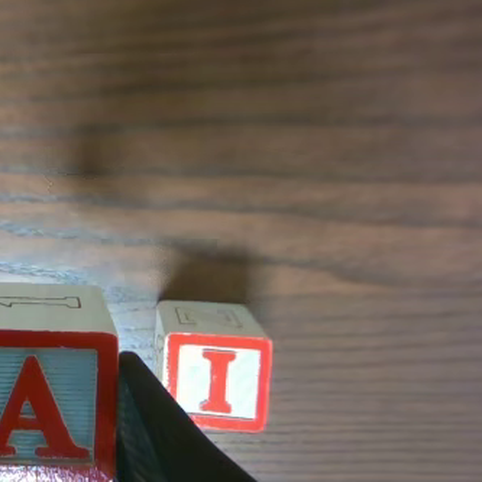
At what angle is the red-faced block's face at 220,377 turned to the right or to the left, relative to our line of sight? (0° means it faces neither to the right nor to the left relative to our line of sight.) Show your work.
Normal (right, down, forward): (0.24, 0.17, -0.95)
Result: right by 12°
